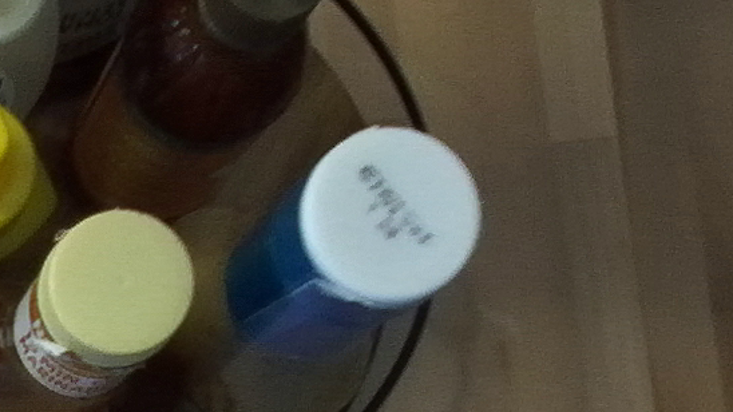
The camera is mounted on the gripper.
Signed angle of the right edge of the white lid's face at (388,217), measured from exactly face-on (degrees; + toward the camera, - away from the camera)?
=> -23
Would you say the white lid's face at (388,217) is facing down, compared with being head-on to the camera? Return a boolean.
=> false
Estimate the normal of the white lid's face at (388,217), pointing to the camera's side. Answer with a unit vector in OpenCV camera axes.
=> x=0.35, y=-0.34, z=-0.87
